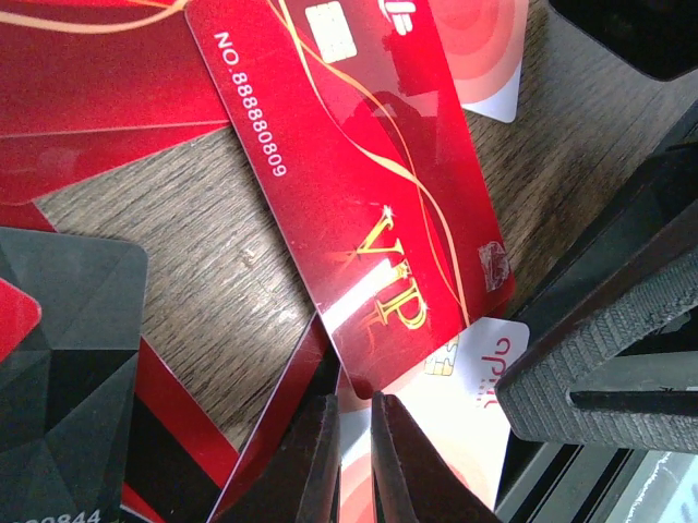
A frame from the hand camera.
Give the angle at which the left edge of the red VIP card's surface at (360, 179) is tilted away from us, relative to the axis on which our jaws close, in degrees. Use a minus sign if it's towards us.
-27
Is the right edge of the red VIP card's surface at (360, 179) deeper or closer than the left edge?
Deeper.
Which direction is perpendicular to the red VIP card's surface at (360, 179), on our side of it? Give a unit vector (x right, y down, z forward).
x=0.44, y=0.07, z=-0.90
